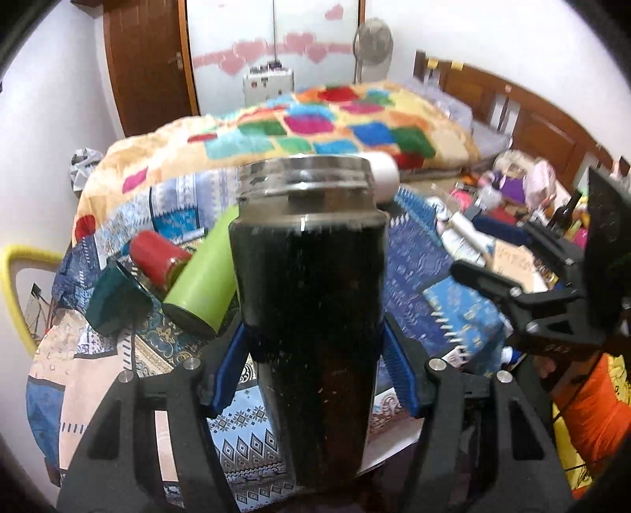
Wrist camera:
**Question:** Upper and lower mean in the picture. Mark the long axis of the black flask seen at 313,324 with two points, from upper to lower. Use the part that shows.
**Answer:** 303,156 and 325,488

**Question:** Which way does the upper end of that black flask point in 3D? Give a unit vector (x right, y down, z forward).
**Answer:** [-0.06, -0.99, -0.16]

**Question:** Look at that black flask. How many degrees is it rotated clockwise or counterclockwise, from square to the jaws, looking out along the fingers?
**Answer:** 4° counterclockwise

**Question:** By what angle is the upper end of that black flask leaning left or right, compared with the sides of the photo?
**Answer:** 4° left

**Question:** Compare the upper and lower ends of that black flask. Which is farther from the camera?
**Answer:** the lower end

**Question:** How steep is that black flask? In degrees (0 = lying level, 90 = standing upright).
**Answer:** 51°

